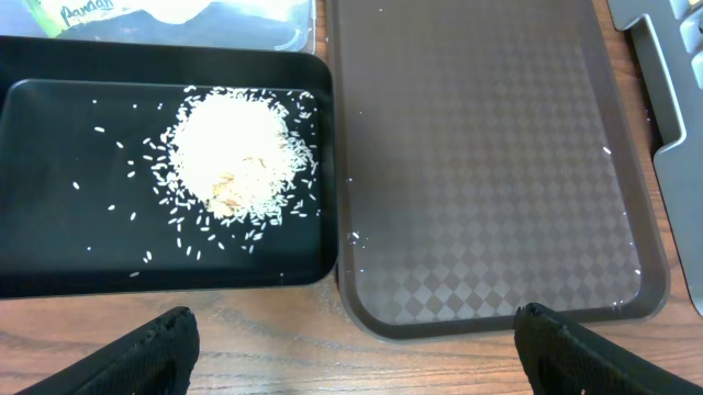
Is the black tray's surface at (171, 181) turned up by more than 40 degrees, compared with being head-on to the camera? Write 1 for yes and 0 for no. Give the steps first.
Normal (right, down, forward): [0.15, -0.26, -0.95]
Result: 0

